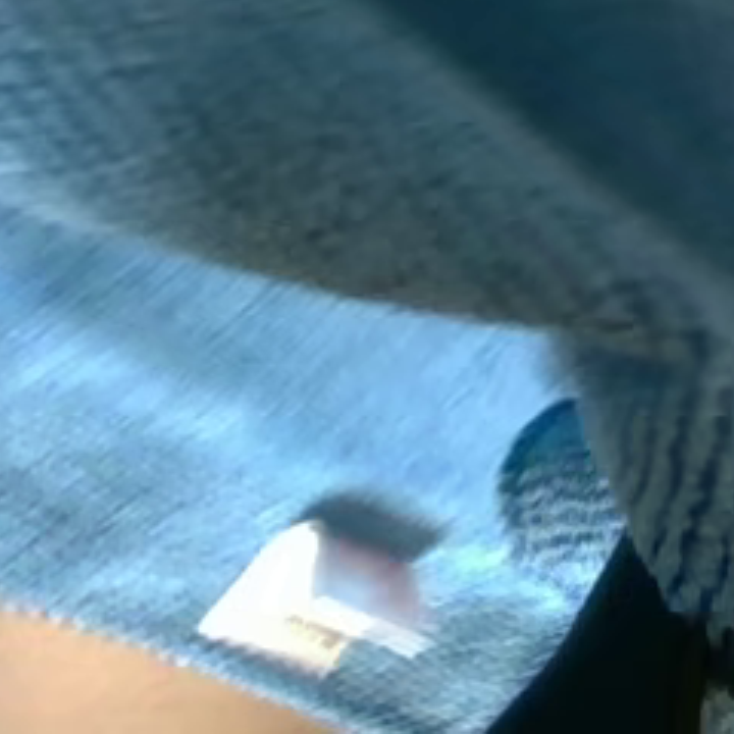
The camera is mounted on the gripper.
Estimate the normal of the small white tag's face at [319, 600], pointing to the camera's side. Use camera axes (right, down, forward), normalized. [-0.08, 0.53, -0.84]
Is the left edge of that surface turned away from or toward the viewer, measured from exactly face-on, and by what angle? 7 deg away
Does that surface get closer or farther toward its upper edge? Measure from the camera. closer
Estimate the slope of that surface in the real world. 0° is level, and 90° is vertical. 8 deg
